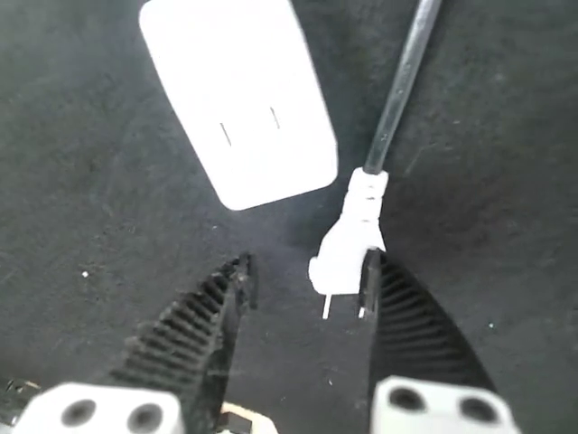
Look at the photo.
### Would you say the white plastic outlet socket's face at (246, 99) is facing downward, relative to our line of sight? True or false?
true

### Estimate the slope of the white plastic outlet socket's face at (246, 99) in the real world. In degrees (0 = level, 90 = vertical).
5 degrees

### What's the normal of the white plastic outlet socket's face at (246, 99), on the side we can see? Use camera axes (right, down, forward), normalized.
x=-0.06, y=0.51, z=-0.86

